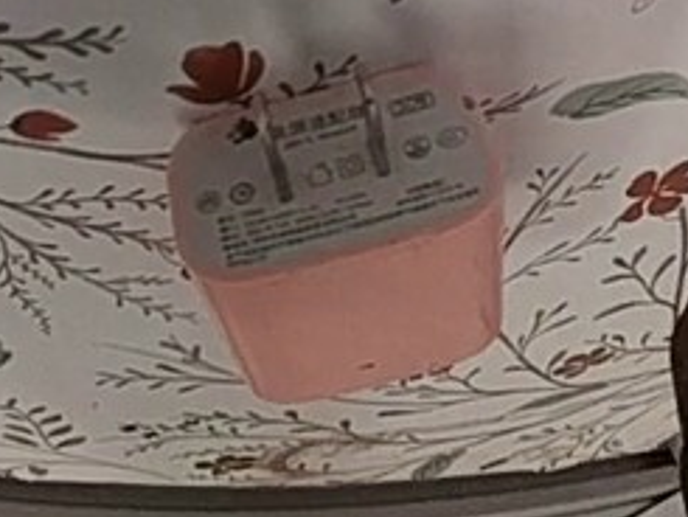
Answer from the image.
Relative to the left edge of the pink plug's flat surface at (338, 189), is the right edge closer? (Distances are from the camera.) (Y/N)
Y
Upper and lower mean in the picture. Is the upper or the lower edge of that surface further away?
the upper edge
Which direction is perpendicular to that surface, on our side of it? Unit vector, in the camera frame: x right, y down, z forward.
[-0.12, -0.47, -0.87]
